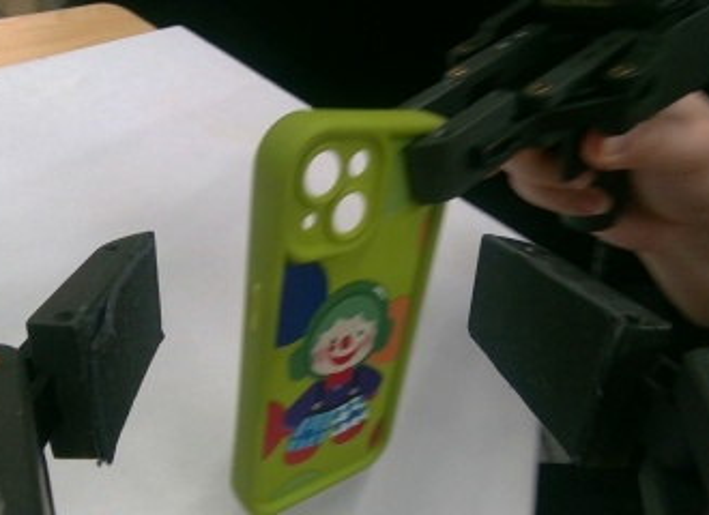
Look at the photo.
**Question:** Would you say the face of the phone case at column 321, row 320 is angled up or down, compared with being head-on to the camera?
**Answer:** Down.

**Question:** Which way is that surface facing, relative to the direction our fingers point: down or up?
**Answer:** Down.

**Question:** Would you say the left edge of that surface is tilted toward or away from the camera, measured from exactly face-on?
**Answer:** Toward the camera.

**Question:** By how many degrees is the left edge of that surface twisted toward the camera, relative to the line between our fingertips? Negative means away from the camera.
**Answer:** 32

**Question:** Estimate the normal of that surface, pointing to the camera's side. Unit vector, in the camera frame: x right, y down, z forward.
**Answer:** (0.65, 0.39, -0.65)

